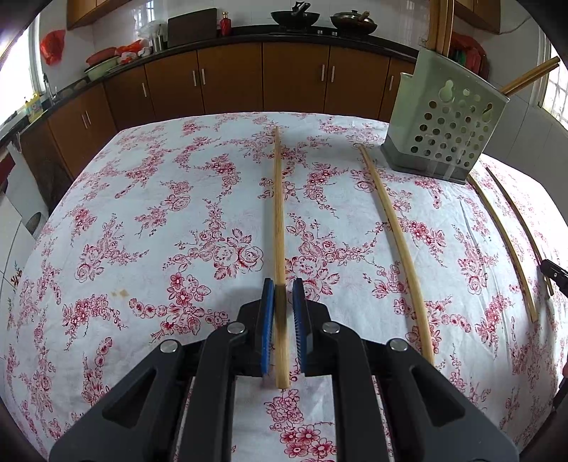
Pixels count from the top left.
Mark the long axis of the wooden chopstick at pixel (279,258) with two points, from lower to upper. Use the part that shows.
(282,388) and (277,126)

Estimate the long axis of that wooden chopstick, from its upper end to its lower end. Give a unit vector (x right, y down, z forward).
x=0.03, y=0.77, z=-0.64

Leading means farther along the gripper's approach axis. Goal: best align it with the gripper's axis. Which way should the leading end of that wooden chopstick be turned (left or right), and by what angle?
Turn it 2 deg right

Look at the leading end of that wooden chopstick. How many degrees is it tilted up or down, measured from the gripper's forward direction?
35 deg up

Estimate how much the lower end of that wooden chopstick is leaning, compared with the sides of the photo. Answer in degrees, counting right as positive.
1

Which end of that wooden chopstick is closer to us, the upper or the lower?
Lower

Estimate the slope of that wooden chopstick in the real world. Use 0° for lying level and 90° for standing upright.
2 deg

